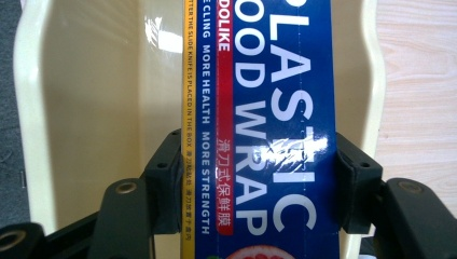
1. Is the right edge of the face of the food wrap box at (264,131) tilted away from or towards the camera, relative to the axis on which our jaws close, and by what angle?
away by 3°
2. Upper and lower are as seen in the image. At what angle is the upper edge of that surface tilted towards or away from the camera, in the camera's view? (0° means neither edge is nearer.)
away by 6°
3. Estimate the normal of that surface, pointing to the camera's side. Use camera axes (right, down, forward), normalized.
x=0.05, y=-0.10, z=-0.99
